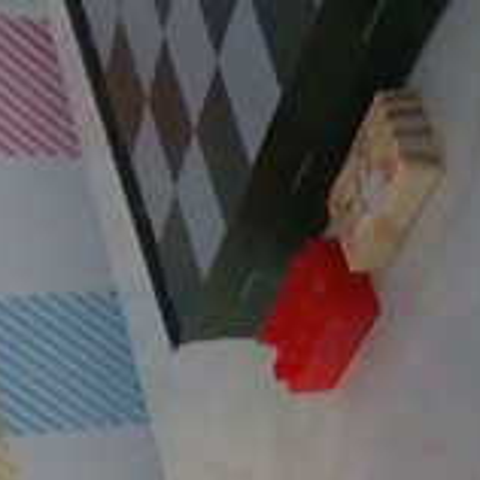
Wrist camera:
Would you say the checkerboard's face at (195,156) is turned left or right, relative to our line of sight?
Left.
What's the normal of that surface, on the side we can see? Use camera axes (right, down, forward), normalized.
(-0.94, 0.08, -0.34)
